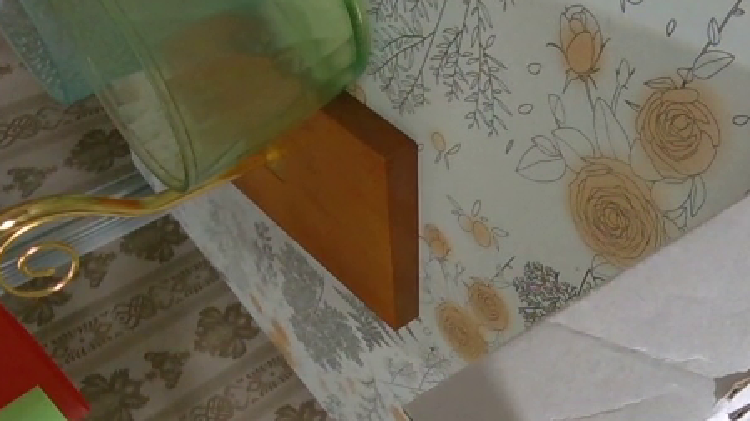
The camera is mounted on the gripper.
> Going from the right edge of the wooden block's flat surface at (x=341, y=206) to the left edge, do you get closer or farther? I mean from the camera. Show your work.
Normal (right, down, forward): x=-0.77, y=0.45, z=-0.44
Result: farther
